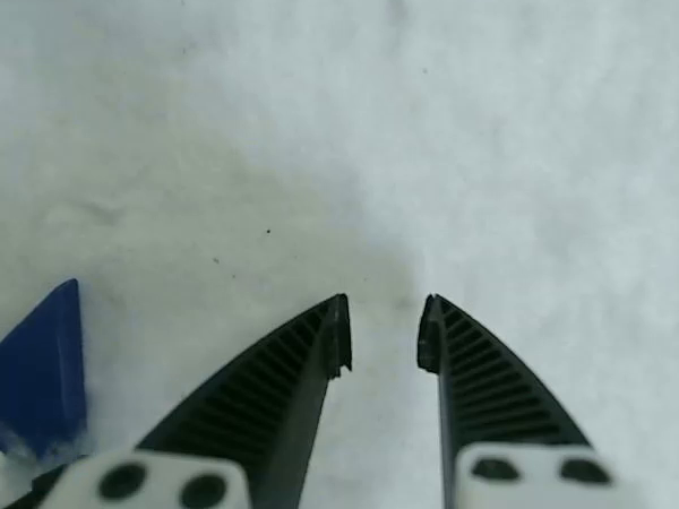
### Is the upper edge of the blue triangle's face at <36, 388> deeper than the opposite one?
No.

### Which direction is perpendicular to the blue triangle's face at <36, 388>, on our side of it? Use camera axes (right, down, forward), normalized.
(-0.02, 0.18, -0.98)

